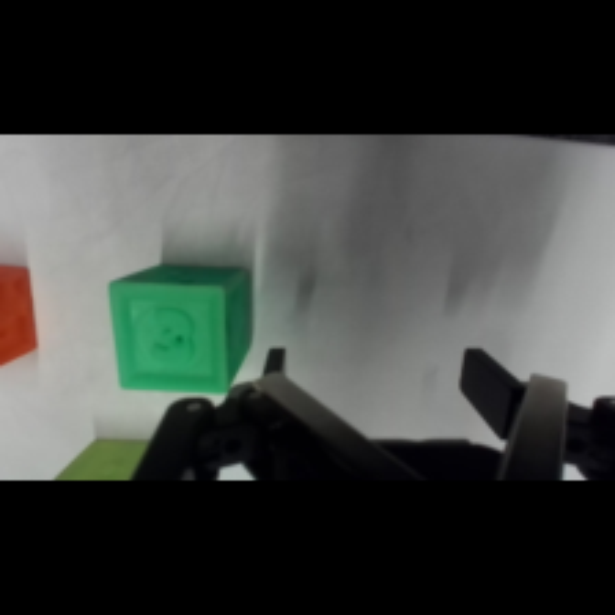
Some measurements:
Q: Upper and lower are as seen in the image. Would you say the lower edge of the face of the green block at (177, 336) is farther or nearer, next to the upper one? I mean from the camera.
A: farther
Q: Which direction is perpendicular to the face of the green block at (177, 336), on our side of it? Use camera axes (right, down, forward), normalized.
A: (-0.03, 0.22, -0.97)
